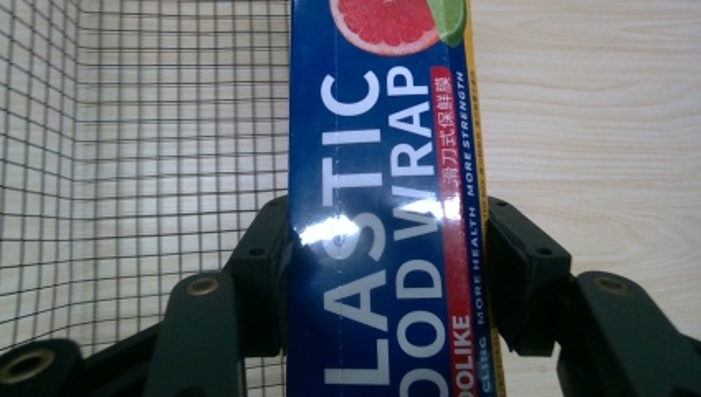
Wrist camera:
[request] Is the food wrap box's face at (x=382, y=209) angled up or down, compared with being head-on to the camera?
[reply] Up
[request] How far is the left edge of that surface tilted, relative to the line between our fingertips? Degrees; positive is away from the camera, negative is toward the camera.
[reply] 3
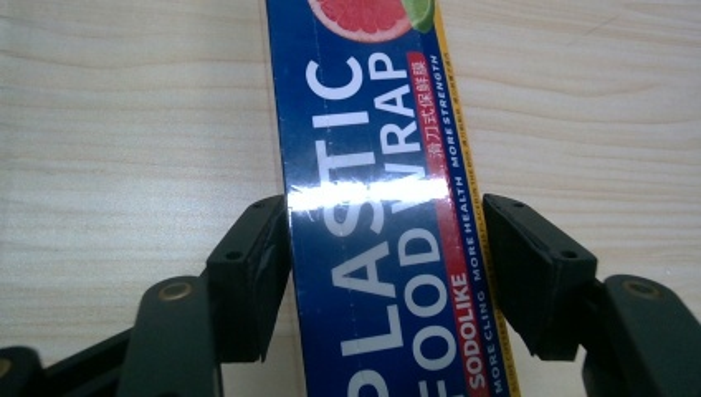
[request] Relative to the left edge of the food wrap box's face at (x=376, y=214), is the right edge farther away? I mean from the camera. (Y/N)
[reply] Y
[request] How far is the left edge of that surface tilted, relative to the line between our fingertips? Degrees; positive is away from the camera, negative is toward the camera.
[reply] -6
